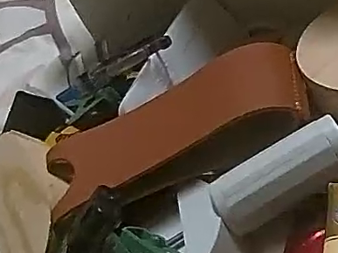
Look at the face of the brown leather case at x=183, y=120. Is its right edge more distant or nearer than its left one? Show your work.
Normal (right, down, forward): x=-0.49, y=-0.68, z=-0.54
Result: nearer
